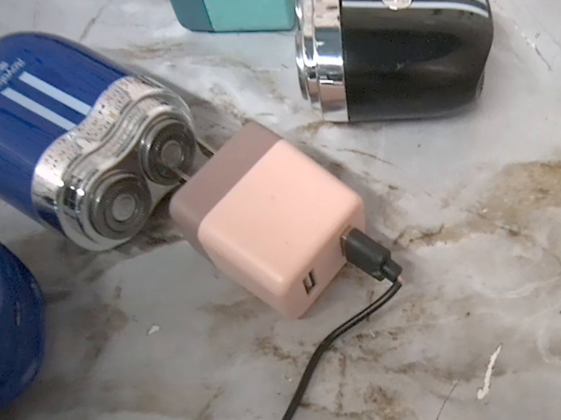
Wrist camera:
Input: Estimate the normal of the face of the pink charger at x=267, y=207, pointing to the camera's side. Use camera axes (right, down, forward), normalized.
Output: (-0.16, -0.52, -0.84)
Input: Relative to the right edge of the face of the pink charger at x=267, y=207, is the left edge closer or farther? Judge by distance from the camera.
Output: Farther
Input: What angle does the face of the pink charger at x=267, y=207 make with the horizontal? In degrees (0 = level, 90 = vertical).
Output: 4 deg
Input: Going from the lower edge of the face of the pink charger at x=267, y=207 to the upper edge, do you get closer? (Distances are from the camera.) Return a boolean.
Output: False
